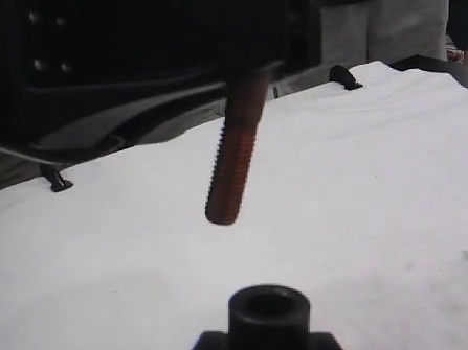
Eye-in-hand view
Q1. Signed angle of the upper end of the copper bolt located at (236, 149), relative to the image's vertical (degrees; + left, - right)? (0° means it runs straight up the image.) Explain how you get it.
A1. Ends: upper (251, 70); lower (220, 225)
Result: -11

